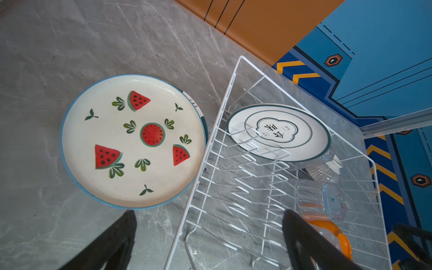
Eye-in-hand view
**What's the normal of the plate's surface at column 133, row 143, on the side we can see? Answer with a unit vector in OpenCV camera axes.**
(0.51, -0.33, -0.80)

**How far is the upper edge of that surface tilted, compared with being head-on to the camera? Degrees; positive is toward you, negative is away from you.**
-16

